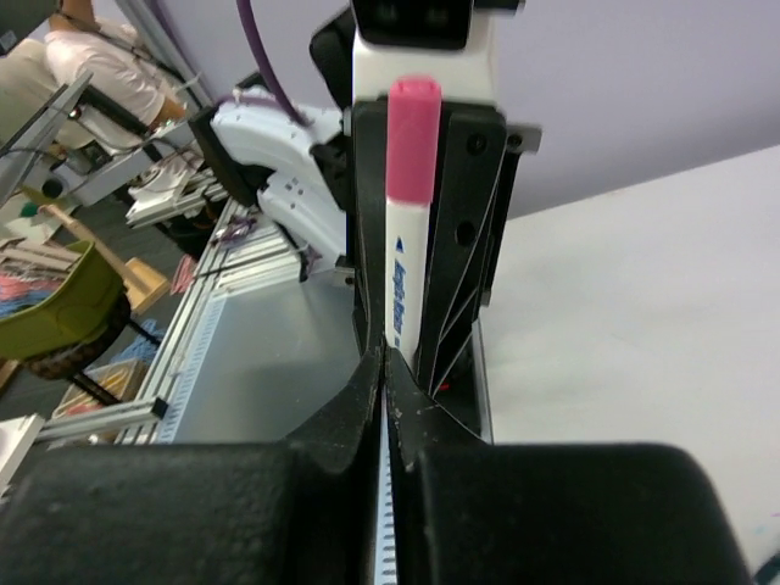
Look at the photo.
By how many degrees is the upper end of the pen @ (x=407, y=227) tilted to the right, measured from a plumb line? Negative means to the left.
23
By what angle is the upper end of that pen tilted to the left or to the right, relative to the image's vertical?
To the right by 3 degrees
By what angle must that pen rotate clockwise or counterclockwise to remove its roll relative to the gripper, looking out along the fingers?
Turn it counterclockwise by 1 degree
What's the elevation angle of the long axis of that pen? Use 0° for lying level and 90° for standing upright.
67 degrees
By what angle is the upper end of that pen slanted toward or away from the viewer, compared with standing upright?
Toward the viewer by 5 degrees
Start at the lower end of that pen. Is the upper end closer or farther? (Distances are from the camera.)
Closer
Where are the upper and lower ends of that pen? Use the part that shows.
(x=415, y=77) and (x=399, y=366)
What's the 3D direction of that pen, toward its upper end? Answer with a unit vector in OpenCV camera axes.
[0.02, -0.73, -0.69]
